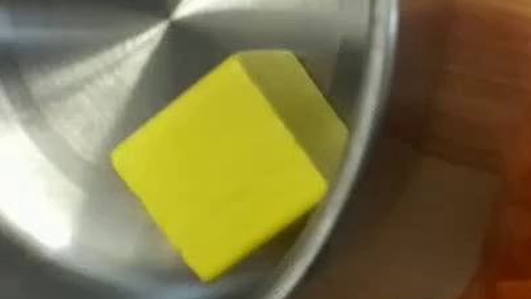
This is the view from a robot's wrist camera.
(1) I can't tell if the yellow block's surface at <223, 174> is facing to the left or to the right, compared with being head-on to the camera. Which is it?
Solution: to the left
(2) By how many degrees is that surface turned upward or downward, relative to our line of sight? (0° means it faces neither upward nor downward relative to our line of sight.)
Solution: upward by 5°
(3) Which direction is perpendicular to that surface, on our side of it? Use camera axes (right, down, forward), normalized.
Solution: (-0.42, -0.10, -0.90)
